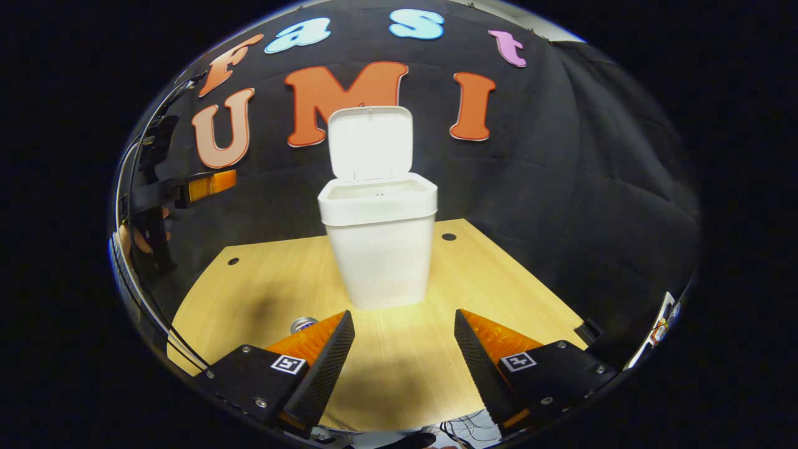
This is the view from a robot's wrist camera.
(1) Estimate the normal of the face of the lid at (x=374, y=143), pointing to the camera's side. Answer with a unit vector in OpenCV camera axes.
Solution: [0.19, 0.48, -0.86]
